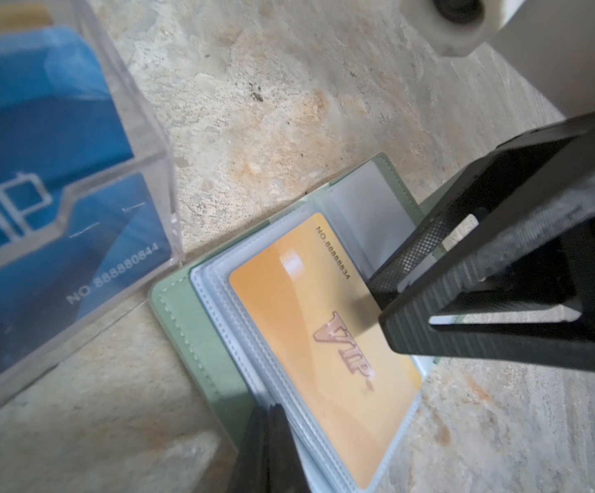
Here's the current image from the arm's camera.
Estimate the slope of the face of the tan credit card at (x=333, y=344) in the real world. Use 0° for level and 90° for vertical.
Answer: 1 degree
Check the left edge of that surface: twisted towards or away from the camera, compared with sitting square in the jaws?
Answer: towards
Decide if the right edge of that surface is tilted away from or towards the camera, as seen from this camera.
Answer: away
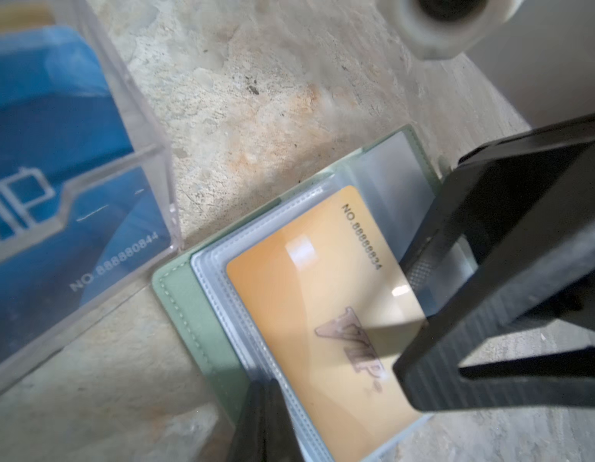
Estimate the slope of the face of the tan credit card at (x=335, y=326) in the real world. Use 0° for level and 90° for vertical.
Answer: 29 degrees
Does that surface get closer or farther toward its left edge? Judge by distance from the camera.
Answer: closer
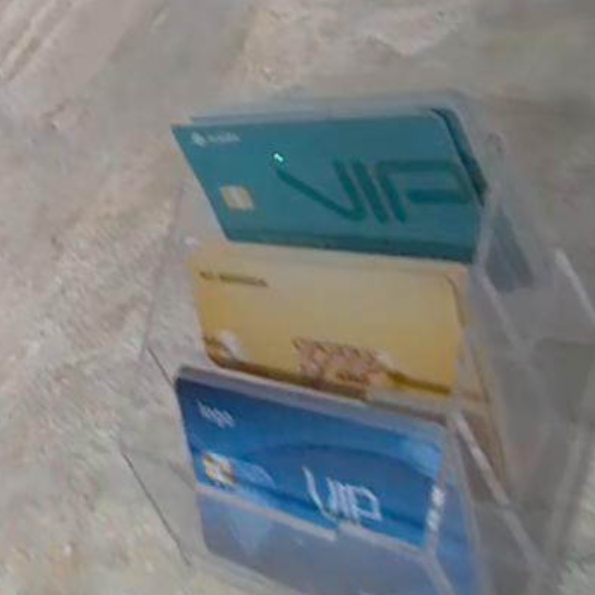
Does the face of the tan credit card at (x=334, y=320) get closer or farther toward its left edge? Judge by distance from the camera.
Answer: farther
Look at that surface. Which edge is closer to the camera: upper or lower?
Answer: upper
